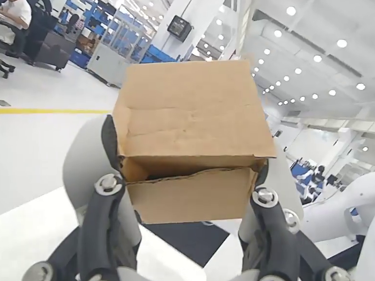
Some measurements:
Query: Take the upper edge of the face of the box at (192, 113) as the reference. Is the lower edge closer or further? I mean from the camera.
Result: Closer.
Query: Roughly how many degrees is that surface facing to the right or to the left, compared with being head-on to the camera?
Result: 2 deg left.
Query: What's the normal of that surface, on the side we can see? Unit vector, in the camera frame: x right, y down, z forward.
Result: [-0.04, -0.58, -0.81]
